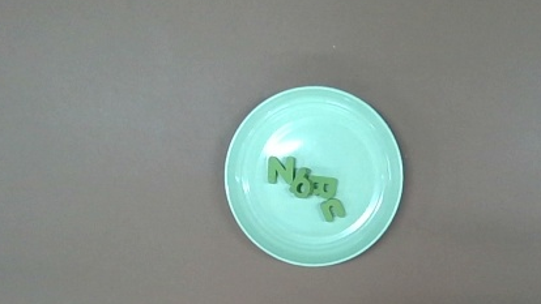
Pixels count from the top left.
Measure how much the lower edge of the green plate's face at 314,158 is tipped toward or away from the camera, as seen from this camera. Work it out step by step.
Normal (right, down, forward): x=-0.13, y=-0.03, z=-0.99
Result: toward by 1°
